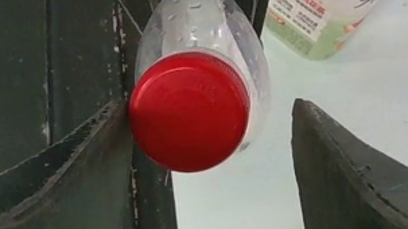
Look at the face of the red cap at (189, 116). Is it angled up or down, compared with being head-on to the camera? down
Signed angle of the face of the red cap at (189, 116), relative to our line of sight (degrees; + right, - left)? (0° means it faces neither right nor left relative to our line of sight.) -7
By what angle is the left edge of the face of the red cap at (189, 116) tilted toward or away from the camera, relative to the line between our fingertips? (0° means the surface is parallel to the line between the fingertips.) 3 degrees away from the camera
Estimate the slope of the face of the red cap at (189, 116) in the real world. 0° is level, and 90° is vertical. 36 degrees
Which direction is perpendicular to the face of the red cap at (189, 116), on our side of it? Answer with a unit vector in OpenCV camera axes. (-0.08, 0.32, -0.94)
